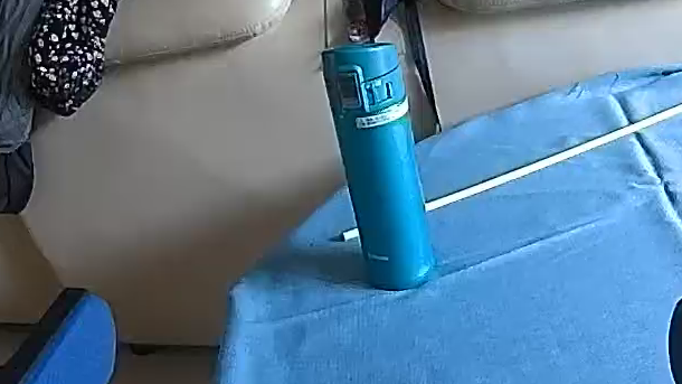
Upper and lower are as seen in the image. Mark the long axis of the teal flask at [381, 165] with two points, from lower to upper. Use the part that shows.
[404, 290] and [358, 41]
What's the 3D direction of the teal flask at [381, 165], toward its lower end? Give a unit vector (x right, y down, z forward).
(0.19, 0.85, 0.49)
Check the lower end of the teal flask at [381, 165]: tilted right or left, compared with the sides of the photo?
right
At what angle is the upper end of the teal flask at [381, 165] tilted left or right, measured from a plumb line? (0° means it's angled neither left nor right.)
1° right
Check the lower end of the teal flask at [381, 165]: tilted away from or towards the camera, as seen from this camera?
away from the camera
